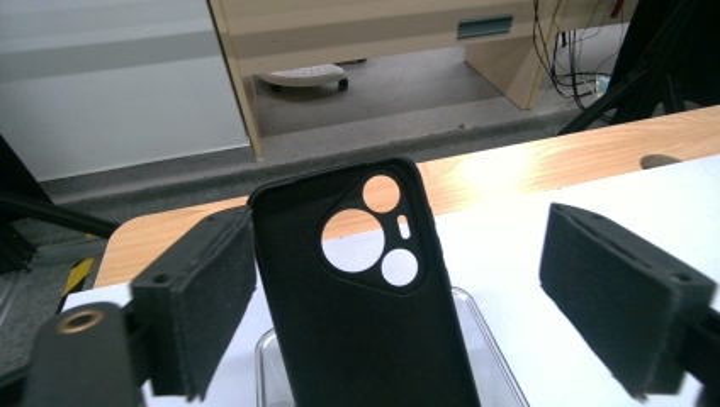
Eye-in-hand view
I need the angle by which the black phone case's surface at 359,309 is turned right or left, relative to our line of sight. right by 8°
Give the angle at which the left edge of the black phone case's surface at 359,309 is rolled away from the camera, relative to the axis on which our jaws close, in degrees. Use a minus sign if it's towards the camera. -8
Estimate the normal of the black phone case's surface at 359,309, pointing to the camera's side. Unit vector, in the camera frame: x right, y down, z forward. [0.13, -0.02, -0.99]
